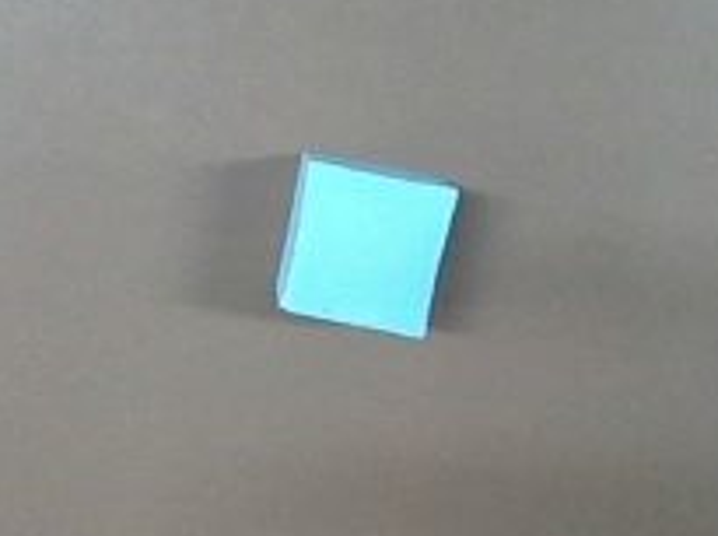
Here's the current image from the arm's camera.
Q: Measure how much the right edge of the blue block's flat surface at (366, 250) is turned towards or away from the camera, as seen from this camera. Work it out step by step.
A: Normal (right, down, forward): [0.10, 0.12, -0.99]
Result: 6° away from the camera
